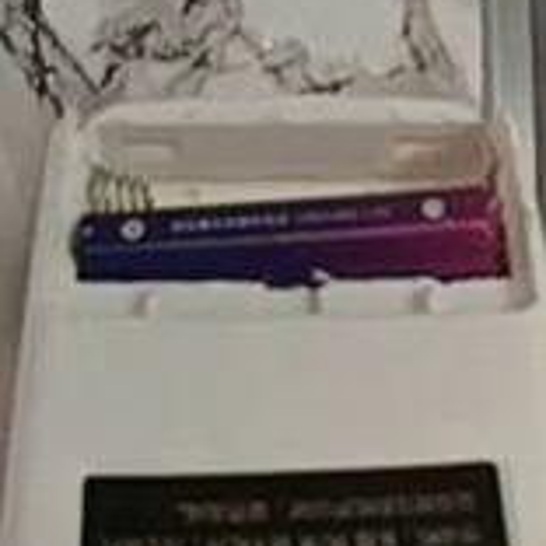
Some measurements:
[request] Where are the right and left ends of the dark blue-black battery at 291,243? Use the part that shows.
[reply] 508,233 and 74,250
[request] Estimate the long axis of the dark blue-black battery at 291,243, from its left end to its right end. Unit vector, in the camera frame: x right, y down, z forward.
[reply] x=1.00, y=-0.04, z=-0.04
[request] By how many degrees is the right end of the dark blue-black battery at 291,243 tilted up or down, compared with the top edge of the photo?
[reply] 2° up
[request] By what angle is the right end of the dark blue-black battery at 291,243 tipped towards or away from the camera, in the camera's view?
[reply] 2° towards the camera
